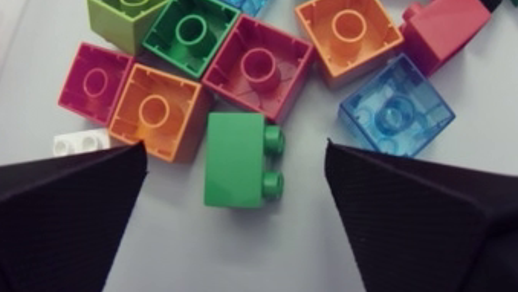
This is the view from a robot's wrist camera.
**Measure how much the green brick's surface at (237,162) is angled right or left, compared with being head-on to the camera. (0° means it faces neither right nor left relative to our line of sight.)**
left by 11°

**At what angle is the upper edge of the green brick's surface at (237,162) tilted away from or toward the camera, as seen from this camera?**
away by 3°

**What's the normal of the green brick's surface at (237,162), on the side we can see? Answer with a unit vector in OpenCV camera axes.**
x=-0.14, y=-0.09, z=-0.99

